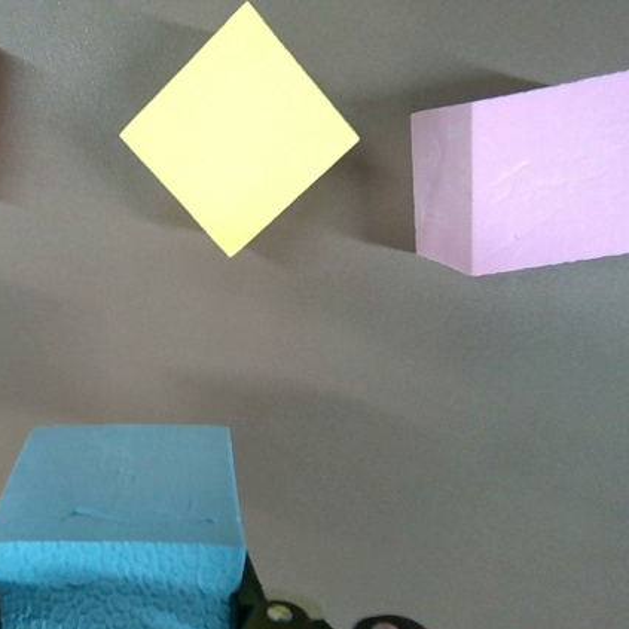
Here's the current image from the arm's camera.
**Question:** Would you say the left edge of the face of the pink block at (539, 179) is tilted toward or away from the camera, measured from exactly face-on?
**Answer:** Toward

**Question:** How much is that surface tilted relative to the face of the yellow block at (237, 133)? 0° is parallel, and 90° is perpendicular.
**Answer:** 1°

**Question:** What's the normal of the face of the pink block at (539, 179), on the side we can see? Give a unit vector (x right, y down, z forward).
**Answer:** (0.18, 0.26, -0.95)

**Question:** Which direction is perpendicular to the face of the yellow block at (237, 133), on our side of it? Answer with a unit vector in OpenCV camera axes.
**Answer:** (0.19, 0.27, -0.95)

